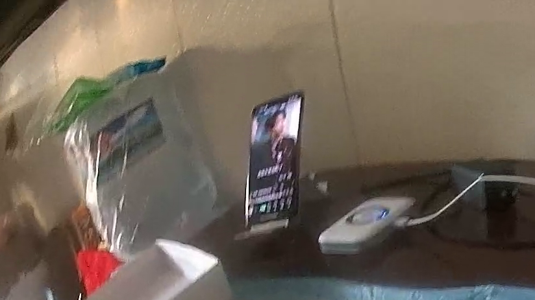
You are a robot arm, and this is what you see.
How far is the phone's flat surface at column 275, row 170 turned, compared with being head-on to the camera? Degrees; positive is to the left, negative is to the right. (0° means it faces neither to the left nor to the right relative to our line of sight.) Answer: 38
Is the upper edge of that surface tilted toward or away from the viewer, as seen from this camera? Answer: Away.
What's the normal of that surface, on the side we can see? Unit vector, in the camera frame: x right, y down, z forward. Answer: (-0.63, -0.21, -0.75)
